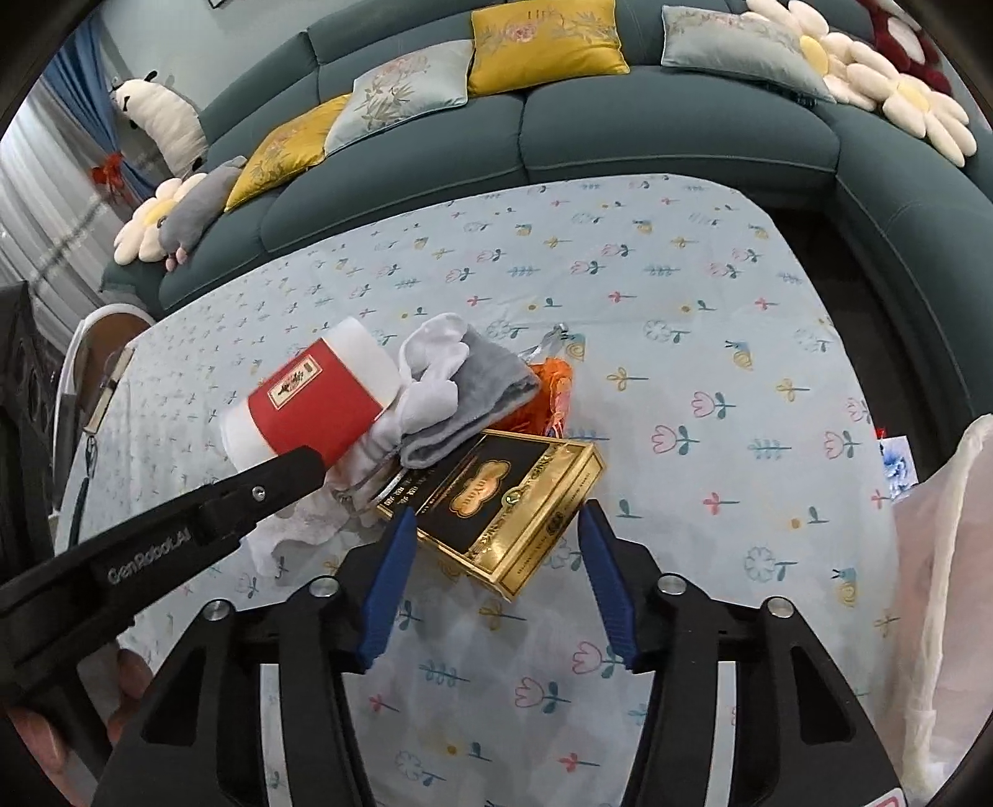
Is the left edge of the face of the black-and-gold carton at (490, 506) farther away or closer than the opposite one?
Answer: farther away
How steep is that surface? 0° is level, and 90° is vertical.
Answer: 26°
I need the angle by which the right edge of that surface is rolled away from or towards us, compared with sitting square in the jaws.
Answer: towards by 29°
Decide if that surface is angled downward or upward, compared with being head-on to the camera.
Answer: up
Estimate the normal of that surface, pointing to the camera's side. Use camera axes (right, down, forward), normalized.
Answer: (-0.49, -0.73, -0.48)
